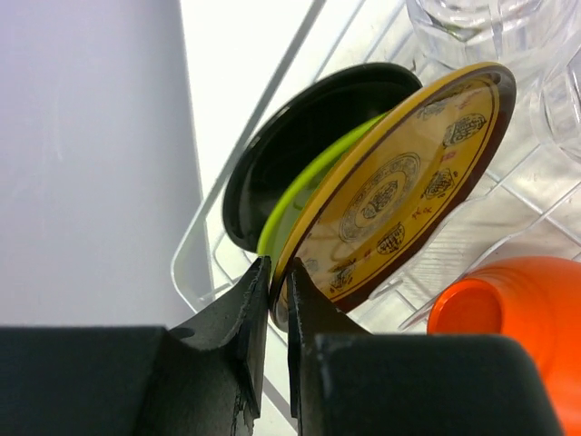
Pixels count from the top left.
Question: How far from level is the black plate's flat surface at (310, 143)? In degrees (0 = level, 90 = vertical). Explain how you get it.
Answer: Normal (right, down, forward): (0.34, 0.62, -0.71)
Up: (-0.54, 0.19, -0.82)
Result: 59 degrees

